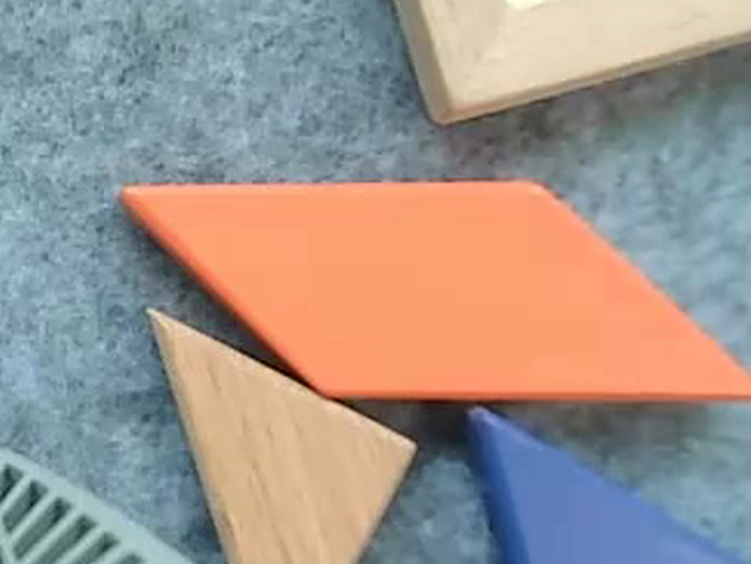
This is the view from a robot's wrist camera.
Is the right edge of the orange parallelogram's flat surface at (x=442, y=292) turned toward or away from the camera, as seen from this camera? away
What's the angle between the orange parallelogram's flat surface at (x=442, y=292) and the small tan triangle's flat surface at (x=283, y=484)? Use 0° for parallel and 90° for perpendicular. 1 degree
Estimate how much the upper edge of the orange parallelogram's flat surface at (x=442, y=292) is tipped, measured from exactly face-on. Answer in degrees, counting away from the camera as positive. 6
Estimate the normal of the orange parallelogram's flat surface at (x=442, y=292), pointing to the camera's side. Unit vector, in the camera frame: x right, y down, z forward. x=0.22, y=-0.11, z=-0.97
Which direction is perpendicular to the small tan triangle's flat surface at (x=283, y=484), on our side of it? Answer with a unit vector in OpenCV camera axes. x=0.22, y=-0.10, z=-0.97
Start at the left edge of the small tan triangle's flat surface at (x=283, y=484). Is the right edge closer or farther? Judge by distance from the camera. farther
